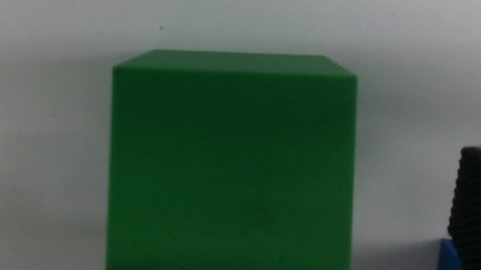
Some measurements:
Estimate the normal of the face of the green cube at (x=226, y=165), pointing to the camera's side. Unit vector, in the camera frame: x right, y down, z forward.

(0.02, 0.19, -0.98)

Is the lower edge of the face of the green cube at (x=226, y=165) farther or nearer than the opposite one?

Farther

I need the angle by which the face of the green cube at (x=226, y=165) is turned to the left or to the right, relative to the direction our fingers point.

4° left

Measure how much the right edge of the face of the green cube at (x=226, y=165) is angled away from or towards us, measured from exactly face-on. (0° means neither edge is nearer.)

0°

